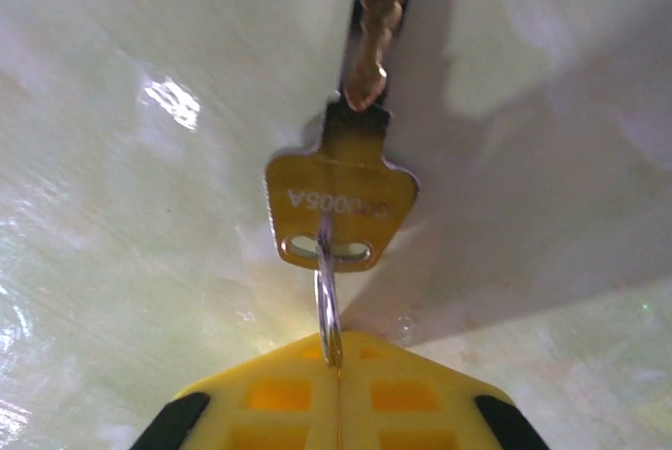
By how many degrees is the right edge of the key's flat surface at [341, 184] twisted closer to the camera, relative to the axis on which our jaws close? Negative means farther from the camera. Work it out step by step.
Normal (right, down, forward): [-0.03, 0.60, -0.80]
Line between the fingertips: [1.00, 0.01, -0.02]
Result: 1
